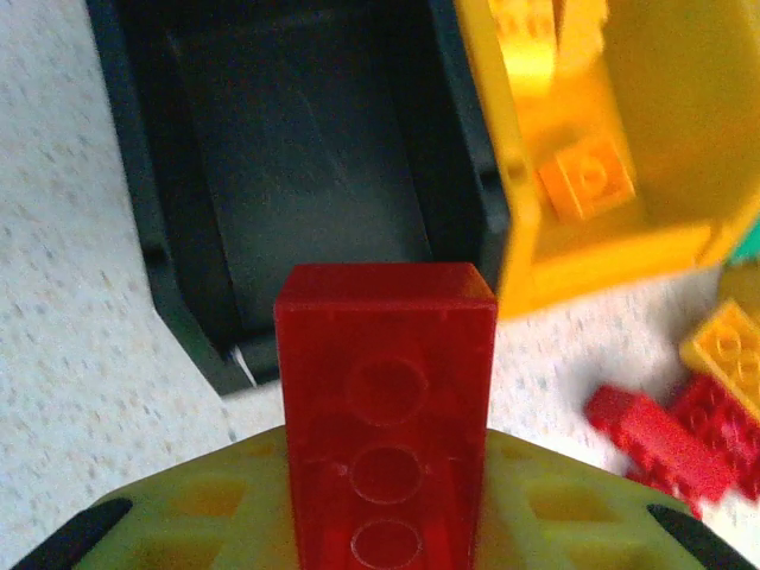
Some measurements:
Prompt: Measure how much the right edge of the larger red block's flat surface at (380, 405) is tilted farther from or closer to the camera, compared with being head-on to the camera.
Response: farther by 2°

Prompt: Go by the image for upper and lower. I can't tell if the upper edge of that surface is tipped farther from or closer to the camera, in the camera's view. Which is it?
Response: closer

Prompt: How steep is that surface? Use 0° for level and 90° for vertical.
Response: 20°

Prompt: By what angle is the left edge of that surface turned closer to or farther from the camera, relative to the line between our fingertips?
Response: closer by 3°

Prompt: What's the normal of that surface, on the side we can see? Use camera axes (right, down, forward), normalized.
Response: [0.03, 0.29, -0.96]

